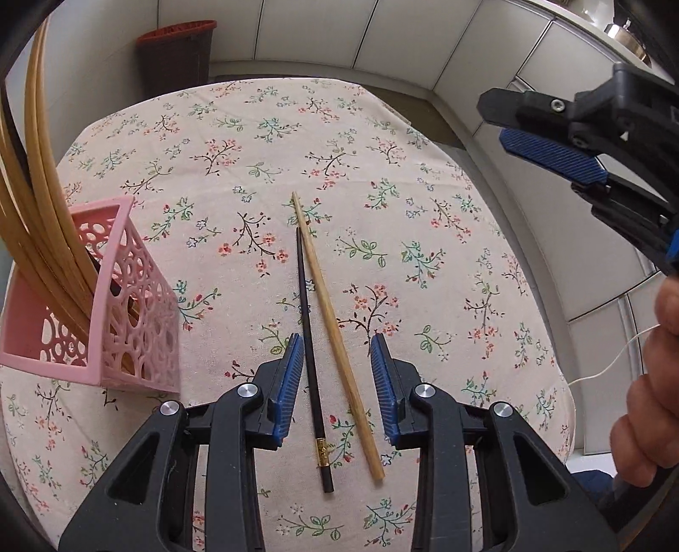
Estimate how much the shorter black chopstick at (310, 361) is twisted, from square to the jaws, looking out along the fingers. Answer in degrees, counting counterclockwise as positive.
10

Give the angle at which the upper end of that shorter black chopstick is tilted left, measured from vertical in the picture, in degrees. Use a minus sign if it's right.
7

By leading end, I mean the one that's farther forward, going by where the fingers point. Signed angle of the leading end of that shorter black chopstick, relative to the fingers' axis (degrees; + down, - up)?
-50

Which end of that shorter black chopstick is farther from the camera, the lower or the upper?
upper

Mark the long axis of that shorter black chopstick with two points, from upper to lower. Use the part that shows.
(298, 227) and (329, 492)

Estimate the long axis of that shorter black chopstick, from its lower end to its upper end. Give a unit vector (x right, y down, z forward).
[-0.14, -0.90, 0.42]

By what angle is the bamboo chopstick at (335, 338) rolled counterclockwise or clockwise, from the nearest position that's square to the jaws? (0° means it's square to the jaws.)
20 deg counterclockwise

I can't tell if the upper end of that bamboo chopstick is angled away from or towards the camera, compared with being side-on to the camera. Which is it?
away

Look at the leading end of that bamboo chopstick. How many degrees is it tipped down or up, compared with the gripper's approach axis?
53 deg up

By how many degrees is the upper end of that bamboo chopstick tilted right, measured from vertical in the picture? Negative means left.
-17

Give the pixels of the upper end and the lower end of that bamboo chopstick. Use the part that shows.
(294, 192) and (380, 480)

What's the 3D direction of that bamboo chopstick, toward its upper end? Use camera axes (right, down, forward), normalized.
[-0.28, -0.89, 0.36]

